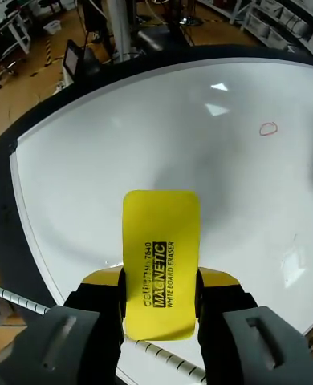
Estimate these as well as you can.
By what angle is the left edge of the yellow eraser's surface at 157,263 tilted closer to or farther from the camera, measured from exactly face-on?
Farther by 2 degrees
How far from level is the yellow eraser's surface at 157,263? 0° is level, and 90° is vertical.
5 degrees
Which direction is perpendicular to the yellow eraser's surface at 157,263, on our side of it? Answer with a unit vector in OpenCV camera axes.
(-0.04, -0.21, -0.98)
